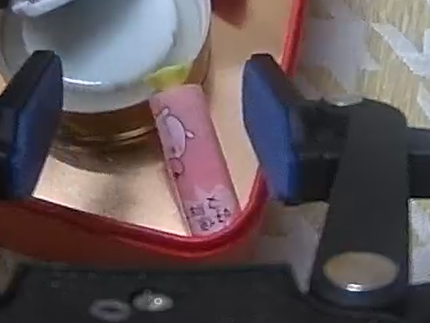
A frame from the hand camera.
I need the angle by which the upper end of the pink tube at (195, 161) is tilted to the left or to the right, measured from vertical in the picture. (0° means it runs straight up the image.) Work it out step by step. Ends: upper (171, 86); lower (219, 235)
Result: To the left by 18 degrees
